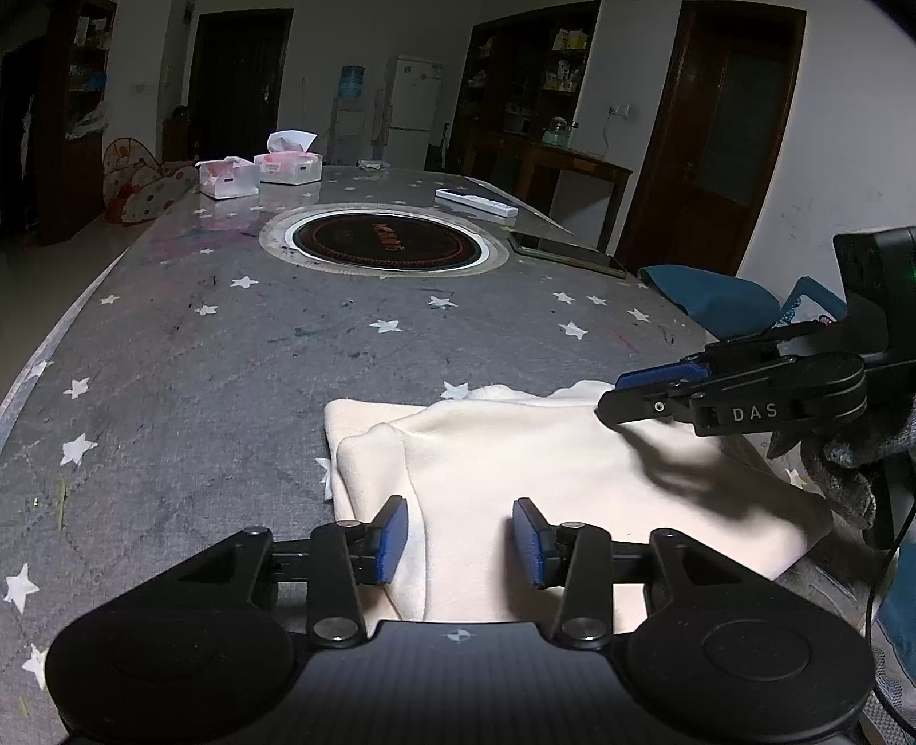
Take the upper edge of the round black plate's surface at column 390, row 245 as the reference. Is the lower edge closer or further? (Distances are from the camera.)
closer
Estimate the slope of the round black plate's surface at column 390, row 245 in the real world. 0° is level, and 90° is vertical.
1 deg
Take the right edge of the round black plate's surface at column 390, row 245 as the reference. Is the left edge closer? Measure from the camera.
yes
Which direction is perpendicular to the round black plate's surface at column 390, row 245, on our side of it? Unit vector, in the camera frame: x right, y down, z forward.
(0.17, -0.81, -0.56)
